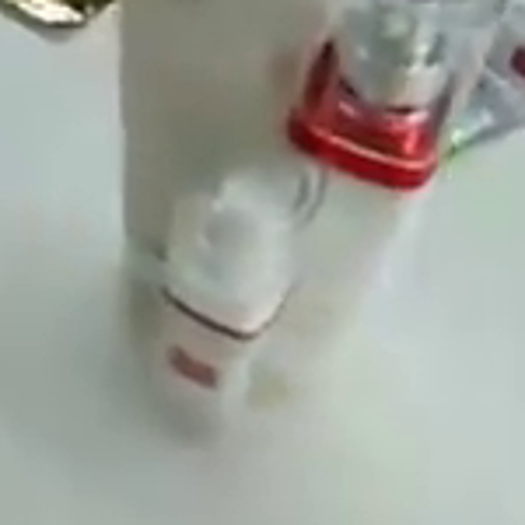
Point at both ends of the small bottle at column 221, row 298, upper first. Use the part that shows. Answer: column 250, row 170 and column 190, row 425
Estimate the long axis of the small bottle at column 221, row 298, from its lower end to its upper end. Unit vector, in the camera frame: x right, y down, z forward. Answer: [0.17, -0.63, -0.76]
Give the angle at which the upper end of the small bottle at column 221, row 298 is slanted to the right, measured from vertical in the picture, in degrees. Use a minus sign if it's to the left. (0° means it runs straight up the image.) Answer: 13
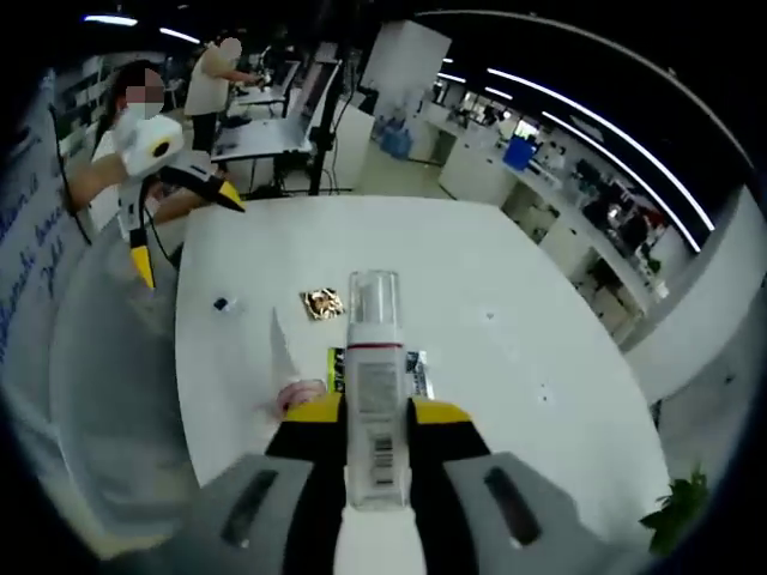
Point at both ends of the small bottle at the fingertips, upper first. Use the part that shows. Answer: column 373, row 271 and column 380, row 509
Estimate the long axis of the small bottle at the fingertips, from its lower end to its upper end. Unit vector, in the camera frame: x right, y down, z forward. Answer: [-0.04, -0.89, 0.45]
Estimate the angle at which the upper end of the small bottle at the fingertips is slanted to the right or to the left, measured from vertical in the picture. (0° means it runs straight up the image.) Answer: left by 2 degrees
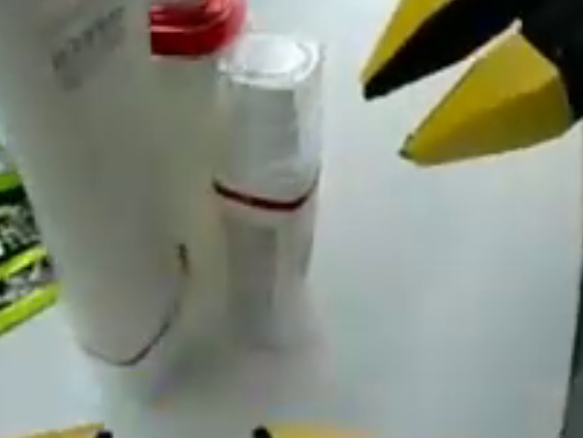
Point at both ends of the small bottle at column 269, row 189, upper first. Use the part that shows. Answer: column 270, row 33 and column 263, row 346
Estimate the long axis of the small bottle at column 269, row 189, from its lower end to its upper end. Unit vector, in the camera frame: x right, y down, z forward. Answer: [0.04, -0.76, -0.65]
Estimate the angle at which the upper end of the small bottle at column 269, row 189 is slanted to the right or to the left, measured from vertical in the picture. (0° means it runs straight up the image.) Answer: right by 1 degree
